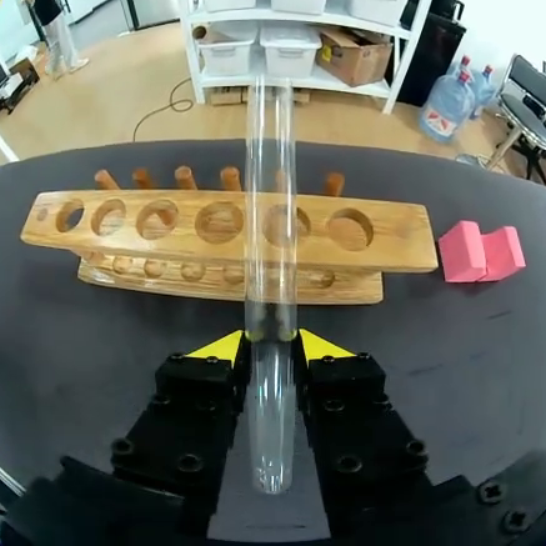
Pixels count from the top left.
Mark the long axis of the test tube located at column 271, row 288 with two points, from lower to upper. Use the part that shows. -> column 276, row 494 and column 270, row 77
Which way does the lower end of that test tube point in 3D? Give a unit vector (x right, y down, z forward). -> x=0.01, y=1.00, z=0.04
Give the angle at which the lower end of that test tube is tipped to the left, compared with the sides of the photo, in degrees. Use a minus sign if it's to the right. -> -1
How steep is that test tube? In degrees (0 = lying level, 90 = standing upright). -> 19°
